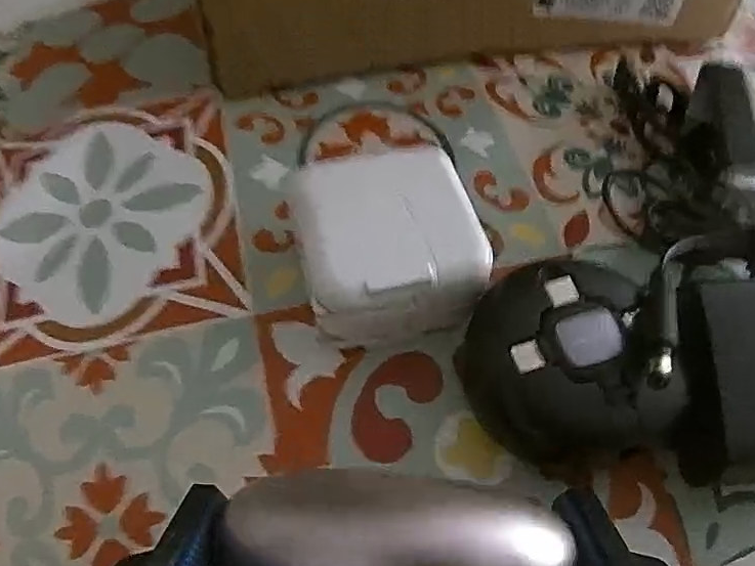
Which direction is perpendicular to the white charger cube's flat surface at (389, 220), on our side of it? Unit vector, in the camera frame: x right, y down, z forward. (0.05, -0.52, -0.86)
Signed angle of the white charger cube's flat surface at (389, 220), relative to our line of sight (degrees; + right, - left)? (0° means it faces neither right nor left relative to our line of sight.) 5
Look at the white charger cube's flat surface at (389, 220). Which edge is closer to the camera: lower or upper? The lower edge.
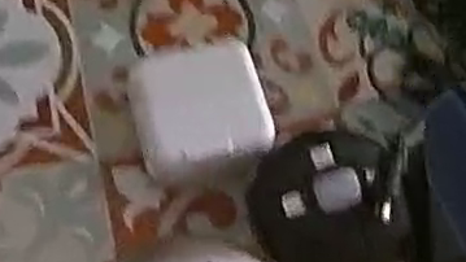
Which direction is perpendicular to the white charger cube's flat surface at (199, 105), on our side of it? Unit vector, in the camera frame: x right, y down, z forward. (0.13, -0.37, -0.92)
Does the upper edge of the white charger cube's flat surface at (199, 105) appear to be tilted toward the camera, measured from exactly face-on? No.
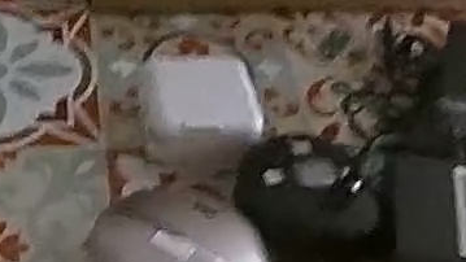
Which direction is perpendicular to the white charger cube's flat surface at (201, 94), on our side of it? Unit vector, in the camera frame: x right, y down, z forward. (0.19, -0.68, -0.71)
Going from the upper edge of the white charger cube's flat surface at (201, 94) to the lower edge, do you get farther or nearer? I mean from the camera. Nearer.
